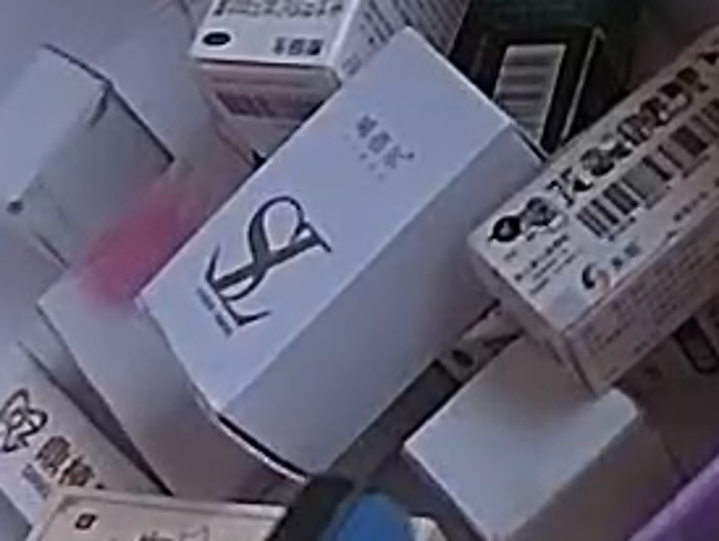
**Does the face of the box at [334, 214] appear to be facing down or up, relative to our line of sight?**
up

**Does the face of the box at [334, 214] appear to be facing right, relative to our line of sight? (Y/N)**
N

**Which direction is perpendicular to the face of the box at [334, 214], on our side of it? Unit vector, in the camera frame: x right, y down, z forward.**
(-0.49, -0.43, -0.76)

